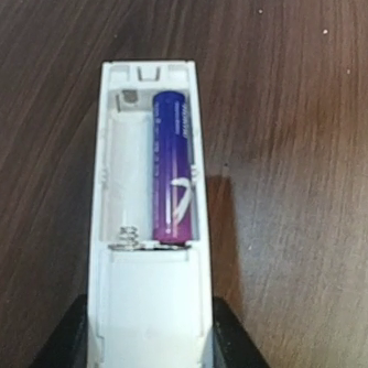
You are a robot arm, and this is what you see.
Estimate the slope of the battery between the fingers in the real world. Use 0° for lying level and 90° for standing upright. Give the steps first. Ends: upper 170,91; lower 171,244
Axis, lower to upper (right, down, forward): [-0.02, -0.93, 0.36]
Up: [-0.19, -0.34, -0.92]
Result: 1 degree
